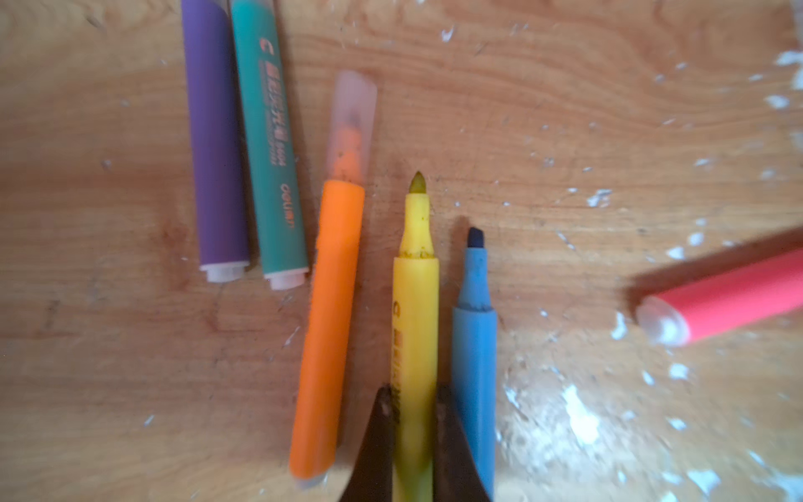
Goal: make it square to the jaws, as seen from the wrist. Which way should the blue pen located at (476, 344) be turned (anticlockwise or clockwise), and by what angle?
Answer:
0 deg
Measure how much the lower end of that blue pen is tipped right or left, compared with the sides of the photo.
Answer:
right by 2 deg
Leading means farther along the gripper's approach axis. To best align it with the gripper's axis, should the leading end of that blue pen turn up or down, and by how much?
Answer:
turn it down by 58 deg
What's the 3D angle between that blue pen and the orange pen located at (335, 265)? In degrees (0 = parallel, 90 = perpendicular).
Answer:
8 deg
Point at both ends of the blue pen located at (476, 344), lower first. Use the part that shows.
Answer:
(480, 497) and (473, 227)
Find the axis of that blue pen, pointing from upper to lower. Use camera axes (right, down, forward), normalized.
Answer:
[0.01, 1.00, -0.06]
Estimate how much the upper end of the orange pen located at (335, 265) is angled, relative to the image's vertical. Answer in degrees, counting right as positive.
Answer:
6
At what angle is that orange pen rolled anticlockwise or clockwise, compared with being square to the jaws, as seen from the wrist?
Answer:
clockwise by 8 deg
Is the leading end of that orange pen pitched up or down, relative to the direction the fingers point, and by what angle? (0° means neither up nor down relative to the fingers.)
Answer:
up by 62 deg
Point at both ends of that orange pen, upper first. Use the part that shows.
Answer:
(357, 73) and (311, 486)
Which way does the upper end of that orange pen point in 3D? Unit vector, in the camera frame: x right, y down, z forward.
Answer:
[0.11, -0.99, 0.00]
